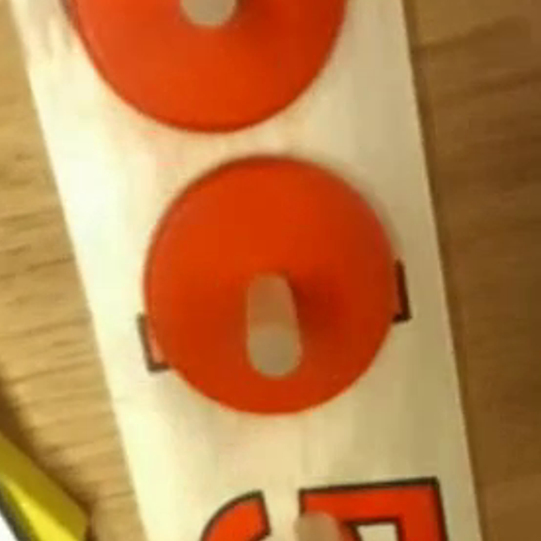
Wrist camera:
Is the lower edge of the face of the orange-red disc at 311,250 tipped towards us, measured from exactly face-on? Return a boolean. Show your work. Normal (right, down, forward): (0.06, 0.20, -0.98)
Result: false
